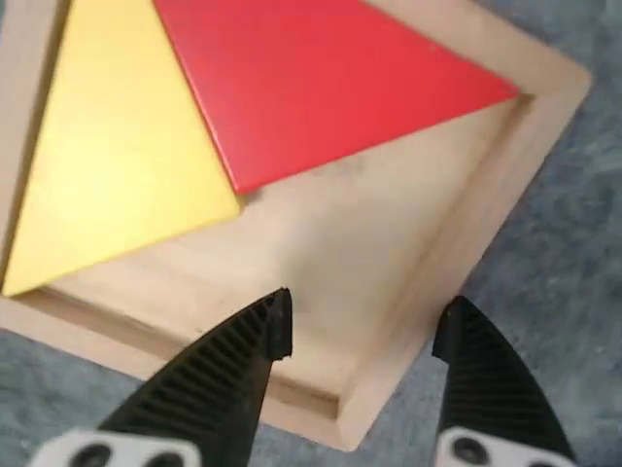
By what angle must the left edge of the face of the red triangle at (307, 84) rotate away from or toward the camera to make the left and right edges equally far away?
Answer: turn it 3° toward the camera
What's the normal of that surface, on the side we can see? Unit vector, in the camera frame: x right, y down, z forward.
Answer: x=-0.04, y=0.34, z=-0.94
